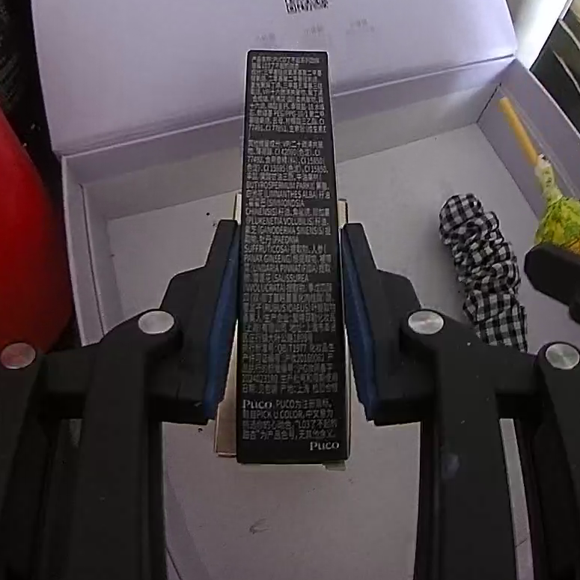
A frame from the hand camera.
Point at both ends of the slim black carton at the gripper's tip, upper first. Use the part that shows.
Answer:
[289, 49] and [293, 464]
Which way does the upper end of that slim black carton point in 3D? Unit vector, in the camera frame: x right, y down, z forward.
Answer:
x=-0.01, y=-0.99, z=0.16
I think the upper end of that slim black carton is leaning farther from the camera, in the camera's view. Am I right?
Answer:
Yes
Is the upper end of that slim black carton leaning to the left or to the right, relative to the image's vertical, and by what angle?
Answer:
1° left
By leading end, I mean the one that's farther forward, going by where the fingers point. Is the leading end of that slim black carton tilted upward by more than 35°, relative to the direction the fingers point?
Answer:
Yes
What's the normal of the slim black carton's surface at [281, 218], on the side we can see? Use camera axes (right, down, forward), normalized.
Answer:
x=0.10, y=-0.17, z=-0.98
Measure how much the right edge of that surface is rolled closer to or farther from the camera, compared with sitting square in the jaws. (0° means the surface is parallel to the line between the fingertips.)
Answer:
5° farther
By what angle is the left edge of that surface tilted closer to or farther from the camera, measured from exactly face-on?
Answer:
5° closer
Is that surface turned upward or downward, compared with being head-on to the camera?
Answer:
Up
